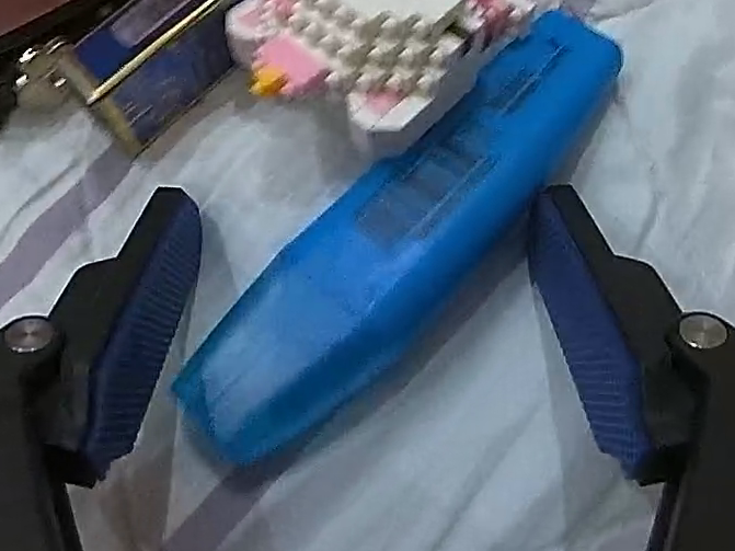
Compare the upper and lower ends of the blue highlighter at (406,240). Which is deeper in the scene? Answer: Upper.
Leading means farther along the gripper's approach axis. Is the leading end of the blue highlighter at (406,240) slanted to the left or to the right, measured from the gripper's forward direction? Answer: Right.
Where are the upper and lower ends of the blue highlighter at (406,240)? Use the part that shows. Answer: (592,24) and (206,441)
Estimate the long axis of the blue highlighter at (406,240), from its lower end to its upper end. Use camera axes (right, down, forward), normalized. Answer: (0.67, -0.72, 0.19)
